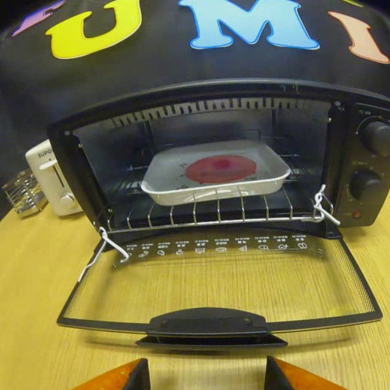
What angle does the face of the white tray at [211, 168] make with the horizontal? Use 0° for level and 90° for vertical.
4 degrees
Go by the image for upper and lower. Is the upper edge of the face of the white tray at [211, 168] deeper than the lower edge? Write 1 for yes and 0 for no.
1
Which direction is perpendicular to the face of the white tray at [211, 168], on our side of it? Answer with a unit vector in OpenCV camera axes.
x=-0.11, y=-0.81, z=-0.58
